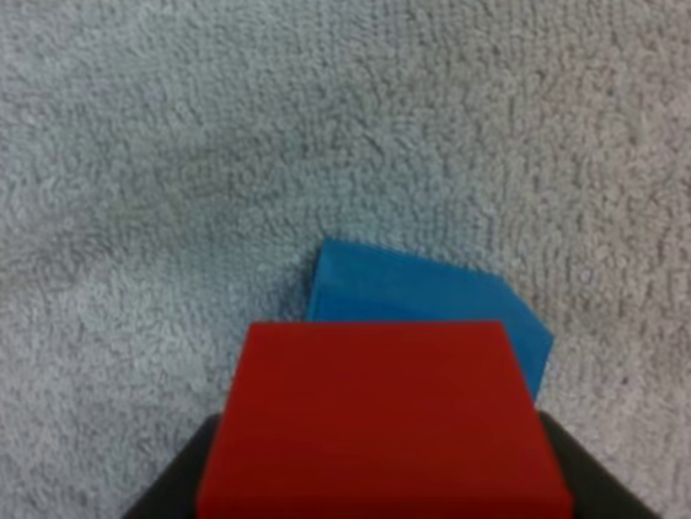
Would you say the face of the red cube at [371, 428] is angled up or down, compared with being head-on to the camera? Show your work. Normal (right, down, forward): x=-0.01, y=-0.91, z=-0.42
Result: up
